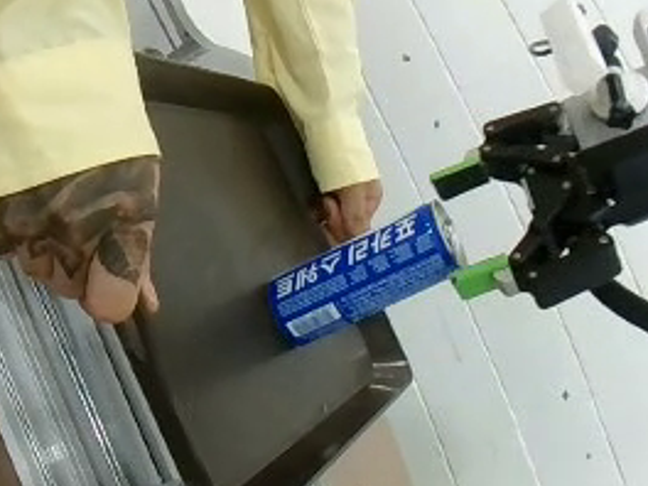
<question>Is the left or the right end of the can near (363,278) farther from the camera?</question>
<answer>left</answer>
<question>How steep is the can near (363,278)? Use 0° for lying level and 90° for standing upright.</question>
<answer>88 degrees</answer>
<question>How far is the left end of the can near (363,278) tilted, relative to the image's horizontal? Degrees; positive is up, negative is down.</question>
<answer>-24</answer>
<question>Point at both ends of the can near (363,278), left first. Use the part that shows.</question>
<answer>(272,318) and (454,236)</answer>
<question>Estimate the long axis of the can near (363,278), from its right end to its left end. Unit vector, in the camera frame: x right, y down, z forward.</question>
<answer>(-0.86, 0.40, 0.30)</answer>
